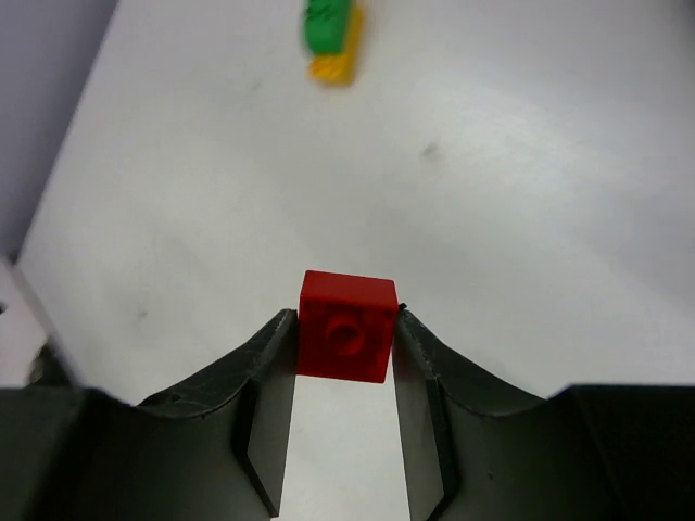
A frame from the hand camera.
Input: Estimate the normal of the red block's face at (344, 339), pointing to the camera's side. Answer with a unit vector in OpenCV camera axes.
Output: [-0.06, 0.40, -0.91]
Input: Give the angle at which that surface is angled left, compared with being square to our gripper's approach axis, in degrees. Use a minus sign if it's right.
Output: 3
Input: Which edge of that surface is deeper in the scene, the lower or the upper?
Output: the lower edge
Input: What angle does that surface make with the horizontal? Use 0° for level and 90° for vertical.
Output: 37°
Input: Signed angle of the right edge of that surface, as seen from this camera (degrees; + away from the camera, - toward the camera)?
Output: -5
